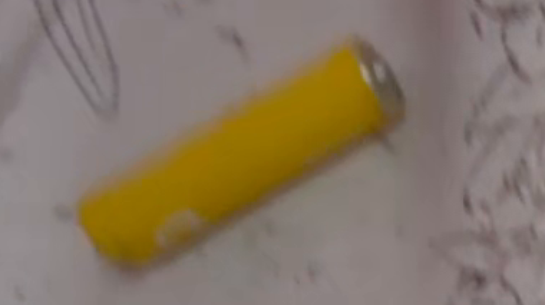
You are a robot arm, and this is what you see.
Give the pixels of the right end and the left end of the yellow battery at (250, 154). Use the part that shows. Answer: (391, 70) and (95, 246)
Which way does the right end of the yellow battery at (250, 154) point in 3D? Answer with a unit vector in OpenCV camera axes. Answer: [0.77, -0.52, -0.37]
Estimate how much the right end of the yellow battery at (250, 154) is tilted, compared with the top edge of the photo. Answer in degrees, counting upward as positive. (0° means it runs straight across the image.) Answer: 31
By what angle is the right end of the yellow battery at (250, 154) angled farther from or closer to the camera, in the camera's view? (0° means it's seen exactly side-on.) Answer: Closer by 23 deg
